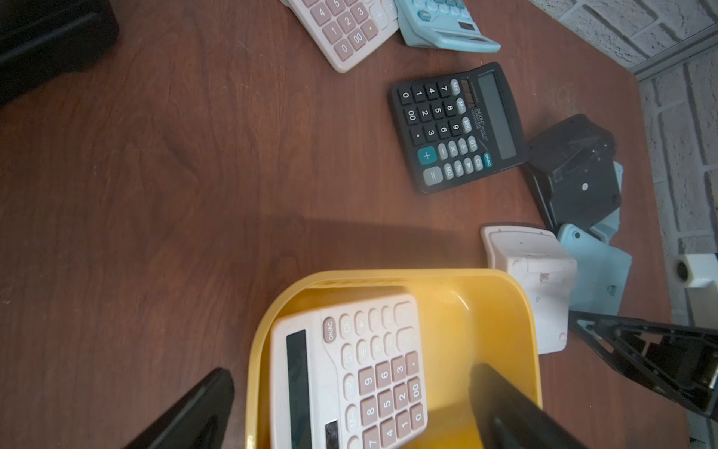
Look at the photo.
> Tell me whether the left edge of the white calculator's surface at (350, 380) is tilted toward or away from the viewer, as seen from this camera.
toward
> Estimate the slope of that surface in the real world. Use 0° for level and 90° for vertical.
7 degrees
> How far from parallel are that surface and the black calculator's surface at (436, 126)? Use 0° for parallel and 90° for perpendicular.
16 degrees
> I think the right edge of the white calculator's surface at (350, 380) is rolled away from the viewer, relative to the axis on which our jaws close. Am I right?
yep
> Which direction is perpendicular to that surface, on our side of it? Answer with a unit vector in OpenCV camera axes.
[0.52, -0.11, -0.85]
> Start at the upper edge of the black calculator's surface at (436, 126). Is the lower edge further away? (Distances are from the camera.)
nope
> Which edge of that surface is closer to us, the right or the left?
left
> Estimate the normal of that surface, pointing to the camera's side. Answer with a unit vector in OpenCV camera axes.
[0.27, -0.12, -0.95]
